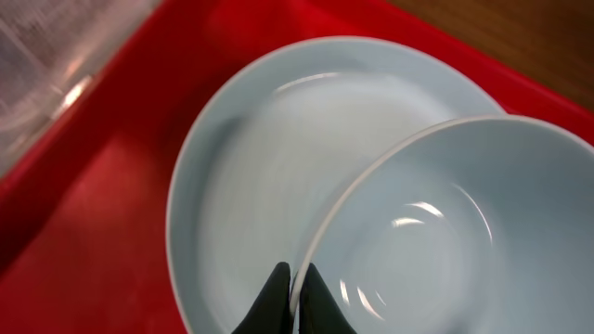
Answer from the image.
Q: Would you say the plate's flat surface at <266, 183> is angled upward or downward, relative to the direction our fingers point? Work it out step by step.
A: Normal (right, down, forward): [0.23, -0.28, -0.93]
Fingers: [0.00, -0.42, 0.91]
Result: up
